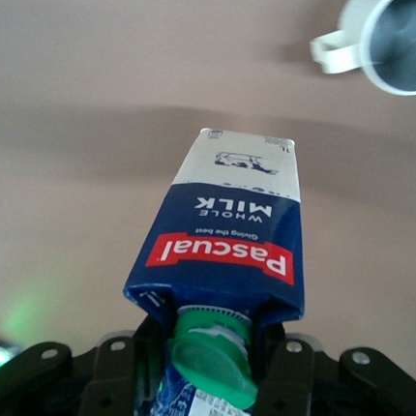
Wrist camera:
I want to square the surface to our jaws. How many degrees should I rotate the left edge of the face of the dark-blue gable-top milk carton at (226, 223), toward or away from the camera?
turn it away from the camera by 2°
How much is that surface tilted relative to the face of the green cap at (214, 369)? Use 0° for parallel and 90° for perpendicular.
84°
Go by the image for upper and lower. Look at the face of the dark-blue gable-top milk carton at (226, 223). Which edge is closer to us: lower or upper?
lower
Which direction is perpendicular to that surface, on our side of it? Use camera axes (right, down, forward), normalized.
(-0.02, -0.84, -0.54)
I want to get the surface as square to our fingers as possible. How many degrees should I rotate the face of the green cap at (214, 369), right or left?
turn it right by 18°
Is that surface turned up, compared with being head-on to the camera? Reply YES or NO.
NO
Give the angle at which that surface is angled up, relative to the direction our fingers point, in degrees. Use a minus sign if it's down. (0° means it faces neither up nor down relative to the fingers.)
-18
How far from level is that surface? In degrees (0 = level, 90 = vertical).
17°
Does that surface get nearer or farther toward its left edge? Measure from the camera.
farther
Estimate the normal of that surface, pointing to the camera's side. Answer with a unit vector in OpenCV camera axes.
(-0.36, 0.42, -0.83)
